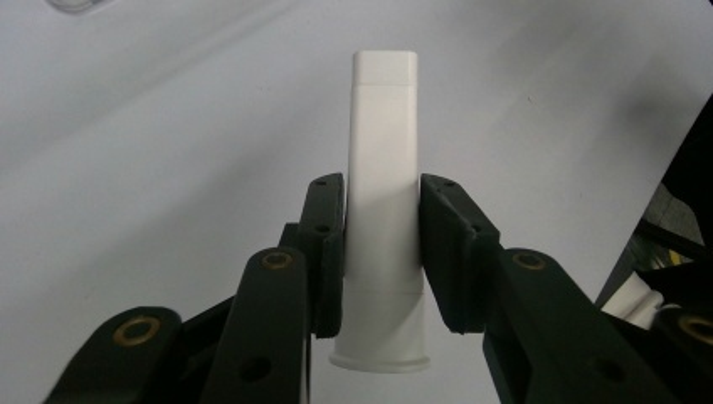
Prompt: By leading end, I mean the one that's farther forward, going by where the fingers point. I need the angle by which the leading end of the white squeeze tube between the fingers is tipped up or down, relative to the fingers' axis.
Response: up by 61°

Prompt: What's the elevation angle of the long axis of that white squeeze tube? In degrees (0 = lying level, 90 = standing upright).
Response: 2°

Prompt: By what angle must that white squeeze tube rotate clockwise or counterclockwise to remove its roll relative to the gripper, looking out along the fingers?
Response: turn it counterclockwise by 2°

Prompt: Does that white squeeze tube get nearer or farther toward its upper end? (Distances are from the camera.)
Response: farther

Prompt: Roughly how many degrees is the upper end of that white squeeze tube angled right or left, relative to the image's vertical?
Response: right by 1°

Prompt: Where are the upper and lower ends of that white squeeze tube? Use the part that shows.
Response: (385,51) and (379,372)

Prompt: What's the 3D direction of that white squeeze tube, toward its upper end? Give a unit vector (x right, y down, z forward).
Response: [0.03, -0.98, 0.18]

